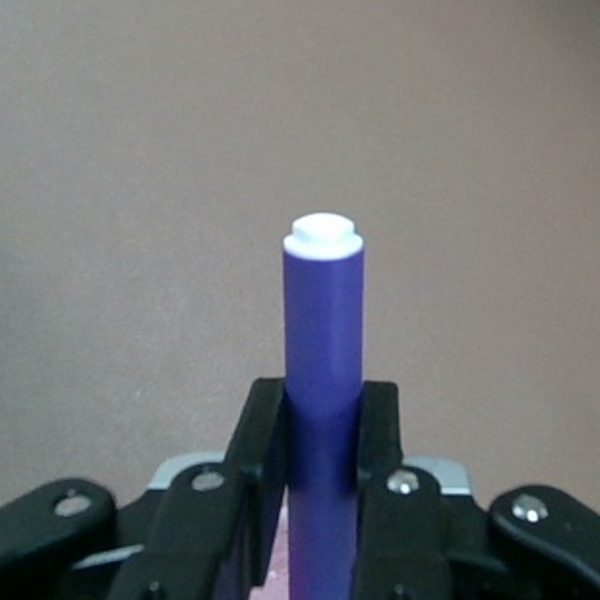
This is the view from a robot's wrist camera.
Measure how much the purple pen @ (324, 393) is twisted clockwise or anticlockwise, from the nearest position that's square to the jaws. 3 deg clockwise
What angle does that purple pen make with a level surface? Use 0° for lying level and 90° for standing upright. 47 deg
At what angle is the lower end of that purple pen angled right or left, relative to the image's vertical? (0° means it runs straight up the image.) 1 deg left
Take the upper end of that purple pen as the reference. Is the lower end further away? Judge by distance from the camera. yes
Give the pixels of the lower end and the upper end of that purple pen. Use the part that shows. (319, 599) and (327, 213)
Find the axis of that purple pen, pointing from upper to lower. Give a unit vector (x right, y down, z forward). [-0.01, 0.91, 0.41]
